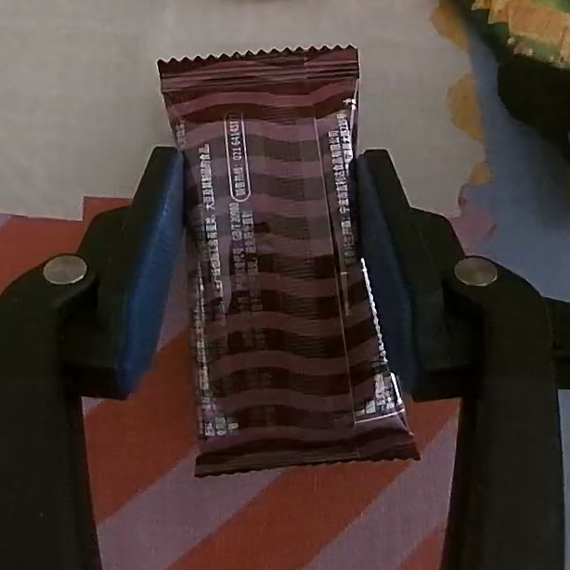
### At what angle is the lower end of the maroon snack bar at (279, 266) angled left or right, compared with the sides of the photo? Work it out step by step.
Ends: lower (308, 477); upper (252, 50)
Result: 7 degrees right

